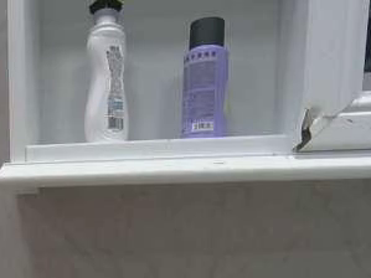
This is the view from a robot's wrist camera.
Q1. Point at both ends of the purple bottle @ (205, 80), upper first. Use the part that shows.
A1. (205, 18) and (205, 137)

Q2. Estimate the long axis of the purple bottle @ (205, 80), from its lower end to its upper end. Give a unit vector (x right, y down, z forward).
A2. x=-0.05, y=-0.98, z=0.21

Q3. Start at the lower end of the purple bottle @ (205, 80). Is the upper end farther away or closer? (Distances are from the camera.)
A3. Farther away

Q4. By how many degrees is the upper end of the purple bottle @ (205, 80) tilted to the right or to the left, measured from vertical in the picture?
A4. 0 degrees

